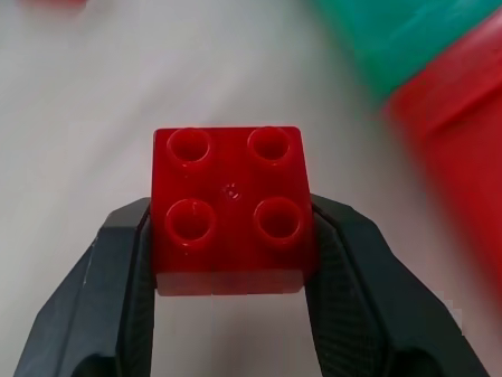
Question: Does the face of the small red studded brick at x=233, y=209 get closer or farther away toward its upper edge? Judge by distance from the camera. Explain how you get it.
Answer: Normal (right, down, forward): [0.06, -0.39, -0.92]
Result: Farther away.

